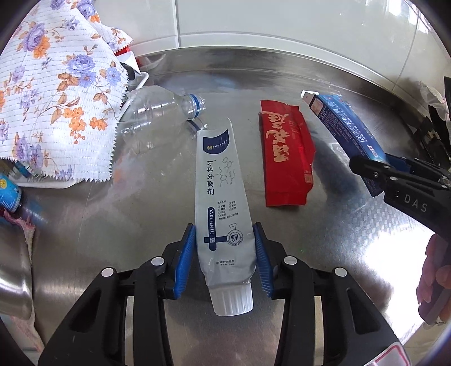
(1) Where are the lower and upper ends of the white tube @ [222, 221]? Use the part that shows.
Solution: [233, 315] and [213, 125]
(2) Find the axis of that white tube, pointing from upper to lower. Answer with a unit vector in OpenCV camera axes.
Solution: x=0.10, y=0.82, z=-0.57
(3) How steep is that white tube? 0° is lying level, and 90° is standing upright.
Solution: 4°
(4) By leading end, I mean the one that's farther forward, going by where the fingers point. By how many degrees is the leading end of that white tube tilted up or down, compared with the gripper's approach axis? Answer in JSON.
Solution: {"direction": "up", "degrees": 40}
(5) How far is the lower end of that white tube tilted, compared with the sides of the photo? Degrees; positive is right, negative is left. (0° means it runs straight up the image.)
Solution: 6
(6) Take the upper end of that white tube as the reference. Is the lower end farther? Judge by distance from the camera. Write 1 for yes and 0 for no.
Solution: 0
